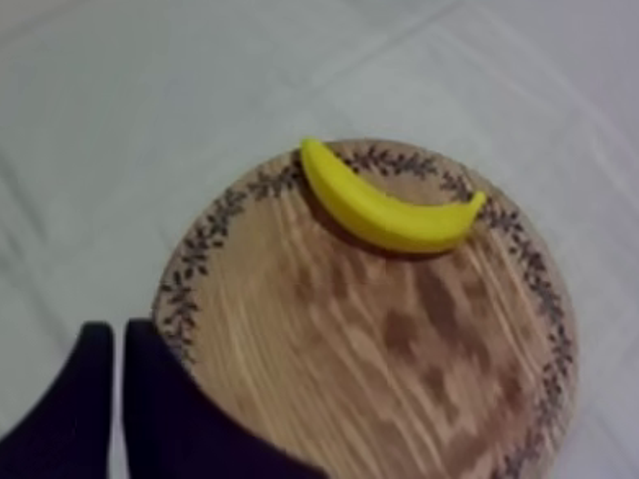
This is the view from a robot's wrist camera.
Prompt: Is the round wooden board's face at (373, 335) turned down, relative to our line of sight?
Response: no

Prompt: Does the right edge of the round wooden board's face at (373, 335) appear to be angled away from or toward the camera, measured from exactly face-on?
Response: away from the camera

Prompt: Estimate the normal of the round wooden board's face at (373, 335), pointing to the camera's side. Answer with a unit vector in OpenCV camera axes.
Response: (0.15, -0.45, -0.88)

